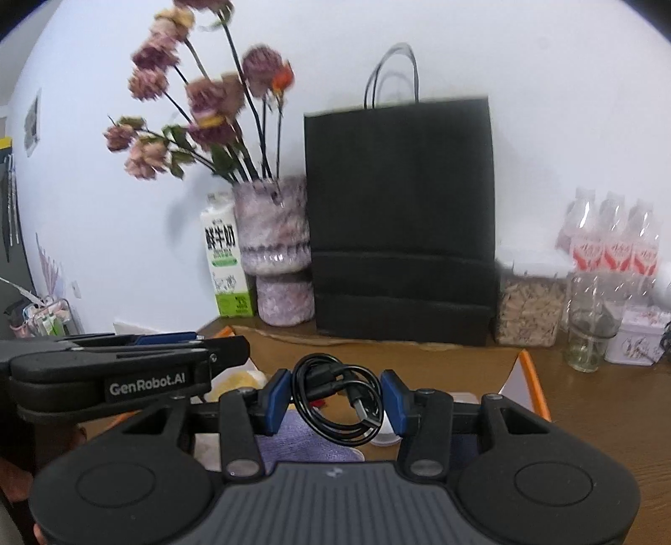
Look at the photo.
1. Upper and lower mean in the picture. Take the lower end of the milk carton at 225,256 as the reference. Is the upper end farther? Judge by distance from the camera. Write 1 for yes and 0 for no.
0
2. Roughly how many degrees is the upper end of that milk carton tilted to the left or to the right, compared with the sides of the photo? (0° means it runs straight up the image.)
To the left by 12 degrees.
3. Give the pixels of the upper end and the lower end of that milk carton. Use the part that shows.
213,193 and 240,318
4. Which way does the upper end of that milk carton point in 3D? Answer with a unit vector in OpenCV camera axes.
[-0.13, -0.96, -0.26]
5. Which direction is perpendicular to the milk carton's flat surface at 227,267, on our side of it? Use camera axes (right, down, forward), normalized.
[-0.13, 0.29, -0.95]
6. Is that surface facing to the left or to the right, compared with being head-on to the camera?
To the left.
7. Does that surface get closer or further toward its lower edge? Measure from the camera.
Further.
